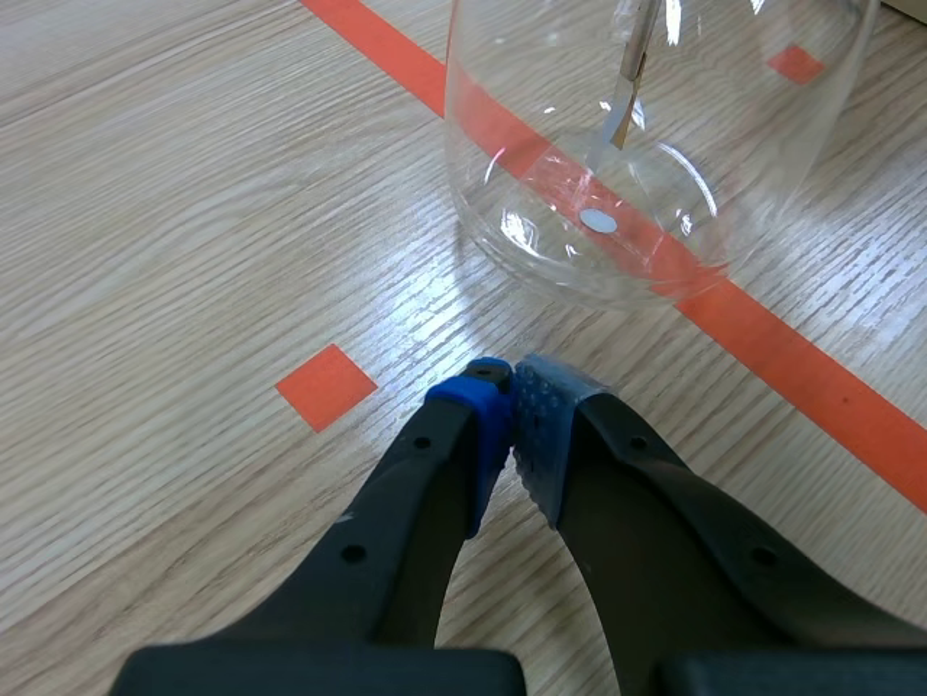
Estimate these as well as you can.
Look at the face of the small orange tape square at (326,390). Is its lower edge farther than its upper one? no
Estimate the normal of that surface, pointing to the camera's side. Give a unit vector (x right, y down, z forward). (-0.03, -0.51, -0.86)
